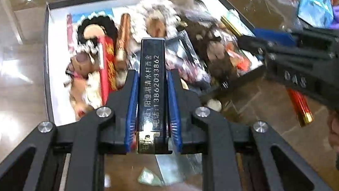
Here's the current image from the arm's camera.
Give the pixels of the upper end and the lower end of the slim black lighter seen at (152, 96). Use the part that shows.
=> (153, 37) and (151, 154)
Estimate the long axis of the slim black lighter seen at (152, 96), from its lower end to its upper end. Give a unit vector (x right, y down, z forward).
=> x=-0.03, y=-0.91, z=0.42
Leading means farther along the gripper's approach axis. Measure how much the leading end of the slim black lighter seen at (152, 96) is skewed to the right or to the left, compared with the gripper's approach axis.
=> Right by 1 degree
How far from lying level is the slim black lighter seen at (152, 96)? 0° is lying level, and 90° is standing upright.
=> 2 degrees
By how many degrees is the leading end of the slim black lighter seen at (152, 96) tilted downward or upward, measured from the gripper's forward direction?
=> Up by 29 degrees
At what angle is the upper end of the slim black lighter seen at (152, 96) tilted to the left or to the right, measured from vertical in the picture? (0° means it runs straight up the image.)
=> Right by 1 degree
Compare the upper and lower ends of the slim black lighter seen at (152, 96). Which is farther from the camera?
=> Upper
